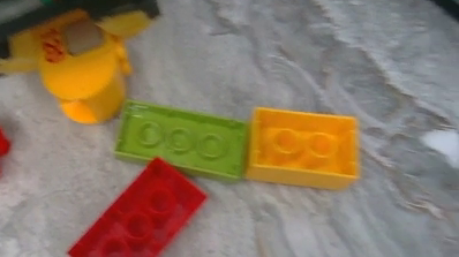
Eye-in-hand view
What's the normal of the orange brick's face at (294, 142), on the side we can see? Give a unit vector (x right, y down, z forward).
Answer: x=0.16, y=-0.30, z=-0.94
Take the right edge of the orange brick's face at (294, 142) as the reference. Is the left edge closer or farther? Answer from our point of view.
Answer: closer
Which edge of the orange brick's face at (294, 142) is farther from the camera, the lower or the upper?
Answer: upper
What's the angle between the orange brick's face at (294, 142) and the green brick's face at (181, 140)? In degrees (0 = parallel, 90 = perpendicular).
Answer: 3 degrees
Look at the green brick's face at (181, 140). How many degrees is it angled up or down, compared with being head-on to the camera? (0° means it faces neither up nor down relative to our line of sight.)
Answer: 18 degrees up
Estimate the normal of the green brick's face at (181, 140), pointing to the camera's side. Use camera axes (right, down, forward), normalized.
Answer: x=0.12, y=-0.33, z=-0.93
